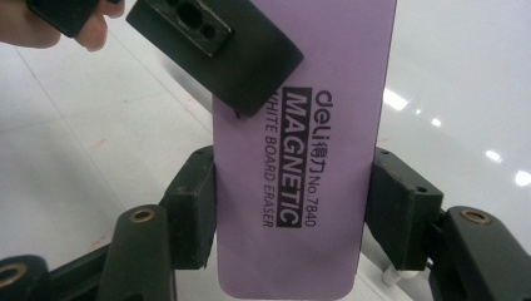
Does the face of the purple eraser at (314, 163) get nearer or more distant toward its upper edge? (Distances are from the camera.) Nearer.
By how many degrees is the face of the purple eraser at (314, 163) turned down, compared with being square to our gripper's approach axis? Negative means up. -5
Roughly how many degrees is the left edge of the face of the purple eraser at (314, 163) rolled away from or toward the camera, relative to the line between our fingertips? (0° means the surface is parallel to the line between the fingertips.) 2° toward.
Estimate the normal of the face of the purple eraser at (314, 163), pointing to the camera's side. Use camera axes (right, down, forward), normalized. [0.04, 0.22, -0.98]
